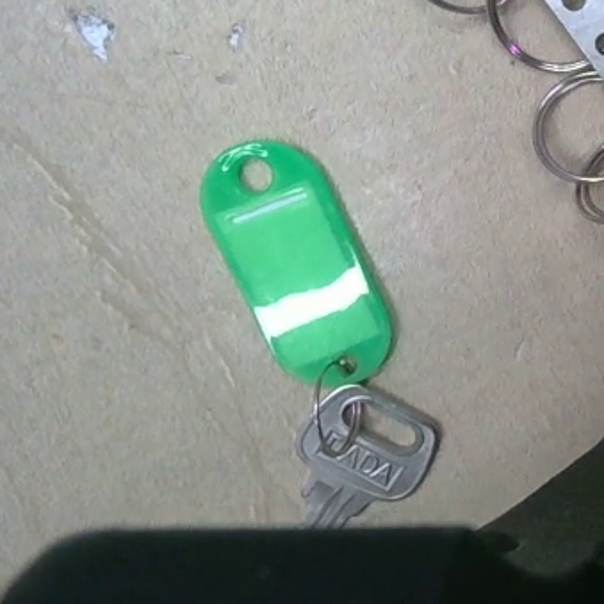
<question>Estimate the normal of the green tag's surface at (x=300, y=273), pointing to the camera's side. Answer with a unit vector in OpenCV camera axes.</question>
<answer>(-0.28, 0.16, -0.94)</answer>
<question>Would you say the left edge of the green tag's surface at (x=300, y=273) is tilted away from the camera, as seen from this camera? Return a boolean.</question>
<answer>True</answer>
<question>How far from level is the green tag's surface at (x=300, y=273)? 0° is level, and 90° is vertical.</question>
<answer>4 deg</answer>
